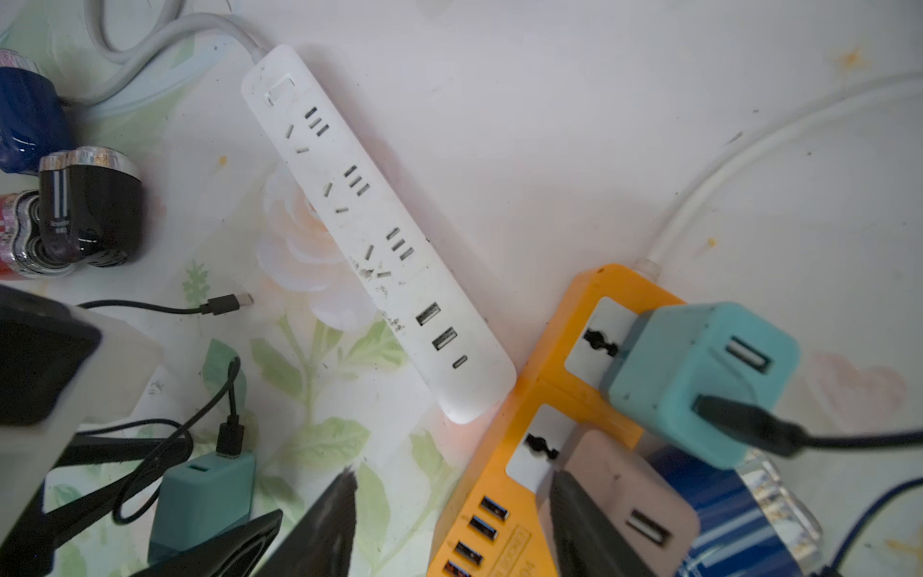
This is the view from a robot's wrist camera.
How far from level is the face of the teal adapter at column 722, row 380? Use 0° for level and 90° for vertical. 6°
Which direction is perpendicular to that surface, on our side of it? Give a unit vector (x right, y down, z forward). [-0.06, -0.07, -1.00]
